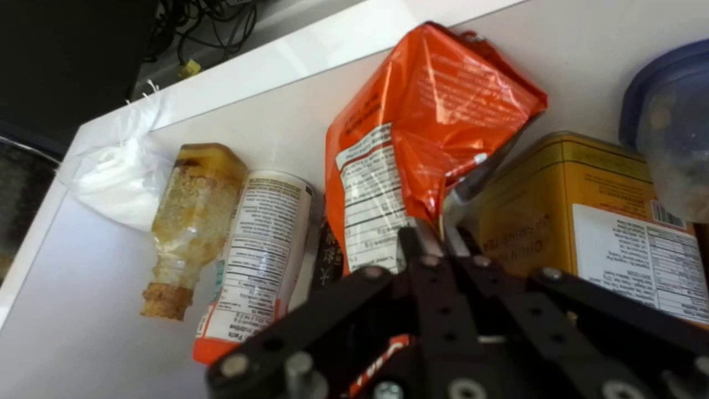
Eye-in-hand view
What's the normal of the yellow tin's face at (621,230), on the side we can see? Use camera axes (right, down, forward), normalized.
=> [0.18, -0.37, -0.91]
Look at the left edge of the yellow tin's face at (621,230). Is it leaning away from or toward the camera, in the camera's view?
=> toward
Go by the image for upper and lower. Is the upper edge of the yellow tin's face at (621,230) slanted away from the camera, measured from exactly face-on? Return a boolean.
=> true
